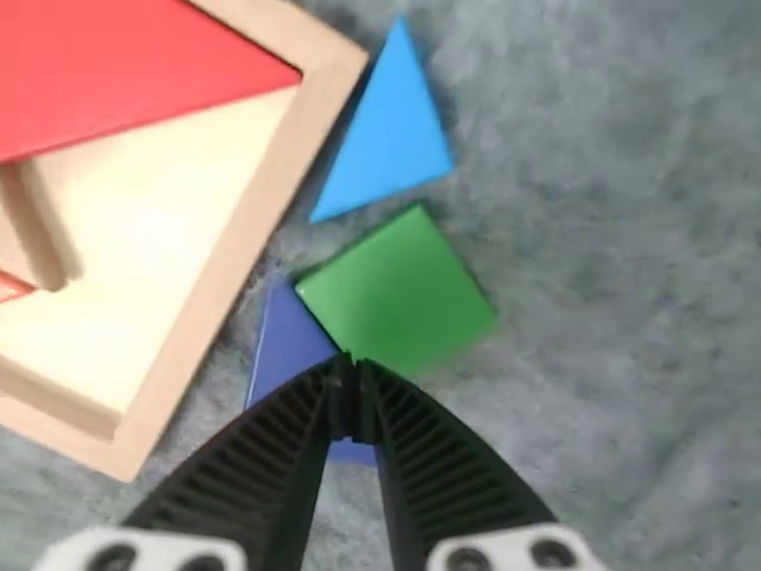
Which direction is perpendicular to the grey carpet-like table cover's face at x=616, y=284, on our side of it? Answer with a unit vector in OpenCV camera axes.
(-0.03, 0.33, -0.94)
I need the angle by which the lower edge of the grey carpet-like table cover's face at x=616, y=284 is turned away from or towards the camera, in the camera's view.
away from the camera by 21 deg
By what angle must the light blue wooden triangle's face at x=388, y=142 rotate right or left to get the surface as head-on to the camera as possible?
turn it right by 3 deg
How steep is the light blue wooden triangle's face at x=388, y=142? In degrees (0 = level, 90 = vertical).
4 deg
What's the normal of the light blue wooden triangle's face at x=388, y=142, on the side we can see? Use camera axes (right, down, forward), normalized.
(-0.07, 0.36, -0.93)
